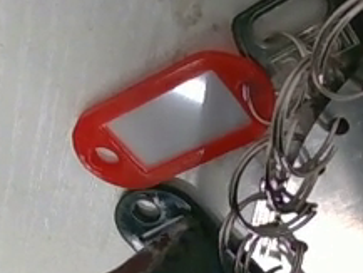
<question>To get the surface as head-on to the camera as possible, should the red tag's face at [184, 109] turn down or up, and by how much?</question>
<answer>turn it up by 34°</answer>
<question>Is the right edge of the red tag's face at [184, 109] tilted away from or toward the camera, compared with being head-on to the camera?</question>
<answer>toward</answer>
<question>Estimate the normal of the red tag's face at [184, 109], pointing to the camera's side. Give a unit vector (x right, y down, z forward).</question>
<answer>[-0.24, 0.58, -0.78]</answer>
